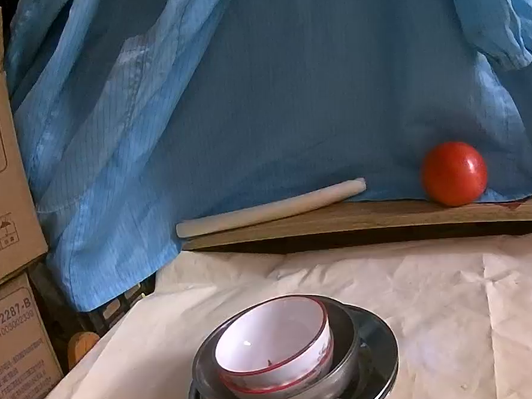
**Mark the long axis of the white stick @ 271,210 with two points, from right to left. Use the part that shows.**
367,188 and 177,236

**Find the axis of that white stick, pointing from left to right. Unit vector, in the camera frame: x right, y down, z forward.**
[0.96, -0.24, -0.17]

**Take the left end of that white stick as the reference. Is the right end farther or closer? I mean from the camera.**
closer

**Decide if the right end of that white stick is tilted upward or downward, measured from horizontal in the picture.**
up

